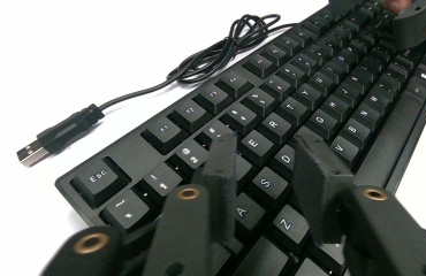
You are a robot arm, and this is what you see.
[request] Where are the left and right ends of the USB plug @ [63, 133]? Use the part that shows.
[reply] [21, 161] and [99, 109]
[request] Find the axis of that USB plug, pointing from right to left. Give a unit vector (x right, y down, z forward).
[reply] (-0.68, 0.64, -0.36)
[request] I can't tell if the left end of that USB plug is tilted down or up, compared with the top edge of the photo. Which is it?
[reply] Down
